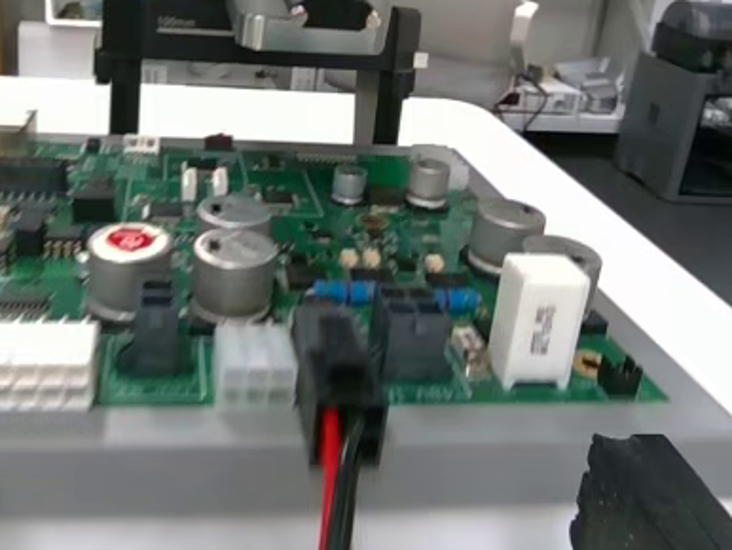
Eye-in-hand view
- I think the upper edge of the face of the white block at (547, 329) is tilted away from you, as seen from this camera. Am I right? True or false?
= False.
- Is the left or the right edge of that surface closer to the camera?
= Left.
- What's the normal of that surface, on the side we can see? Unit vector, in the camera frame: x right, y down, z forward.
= (0.16, 0.43, -0.89)
